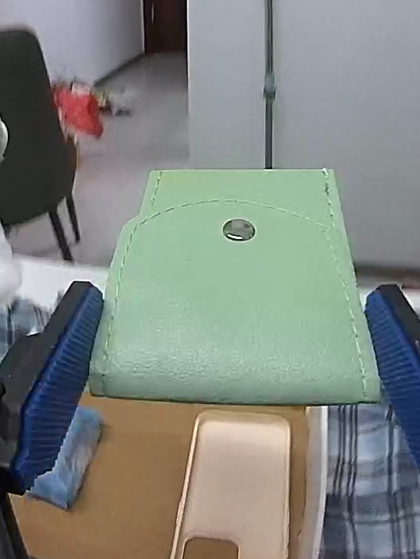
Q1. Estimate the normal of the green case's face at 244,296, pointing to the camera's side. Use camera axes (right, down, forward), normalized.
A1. [-0.02, -0.68, -0.74]

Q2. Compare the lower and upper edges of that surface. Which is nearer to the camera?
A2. Lower

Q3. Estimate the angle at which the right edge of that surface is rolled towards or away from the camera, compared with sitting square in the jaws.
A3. 0 degrees

